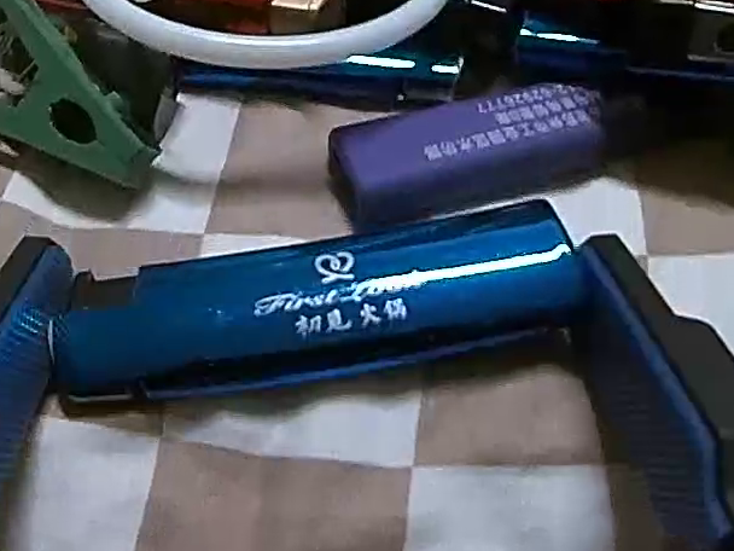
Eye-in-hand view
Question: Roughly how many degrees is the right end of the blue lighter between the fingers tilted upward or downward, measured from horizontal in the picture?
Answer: Up by 10 degrees.

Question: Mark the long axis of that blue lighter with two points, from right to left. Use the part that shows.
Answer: (x=580, y=255) and (x=49, y=349)

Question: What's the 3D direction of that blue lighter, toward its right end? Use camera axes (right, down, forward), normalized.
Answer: (0.98, -0.19, 0.08)

